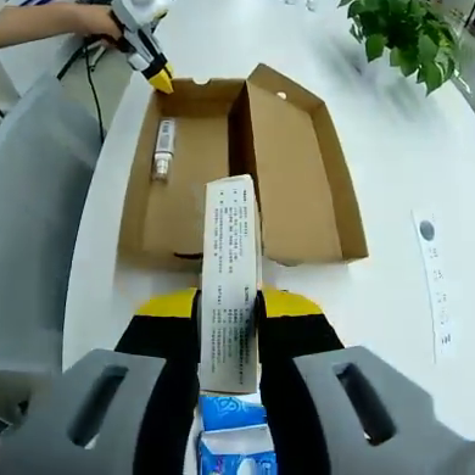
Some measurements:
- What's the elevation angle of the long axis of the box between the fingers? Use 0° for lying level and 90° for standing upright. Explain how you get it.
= Ends: lower (x=226, y=392); upper (x=233, y=175)
Axis, upper to lower (right, down, forward): x=-0.01, y=0.87, z=-0.50
Up: x=0.08, y=-0.34, z=-0.94
Result: 10 degrees
